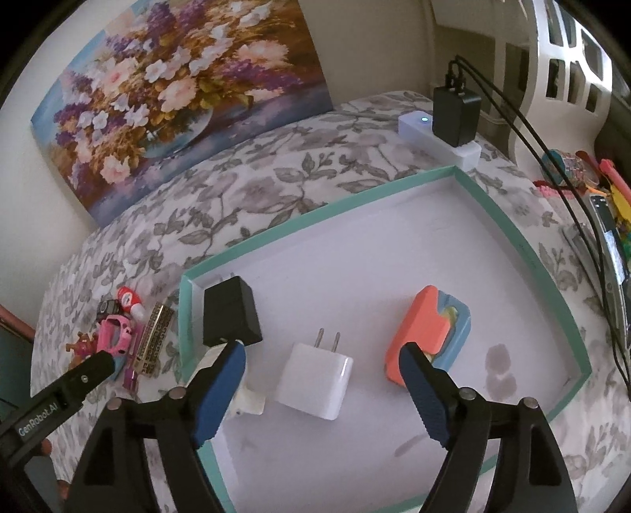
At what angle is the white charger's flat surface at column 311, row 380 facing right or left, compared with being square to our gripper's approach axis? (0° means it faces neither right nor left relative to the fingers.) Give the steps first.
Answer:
Normal (right, down, forward): [-0.21, -0.53, -0.82]
Fingers: [0.02, -0.17, 0.99]
Result: left by 15°
